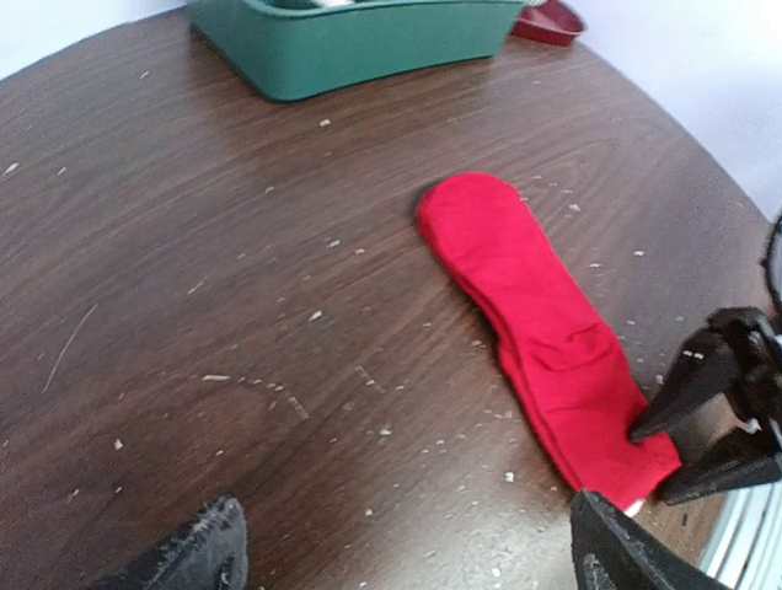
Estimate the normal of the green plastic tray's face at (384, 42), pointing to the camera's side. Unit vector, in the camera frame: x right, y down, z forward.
(0.59, 0.78, -0.19)
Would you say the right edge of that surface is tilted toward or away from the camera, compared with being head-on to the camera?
away
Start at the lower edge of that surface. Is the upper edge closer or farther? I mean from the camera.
closer
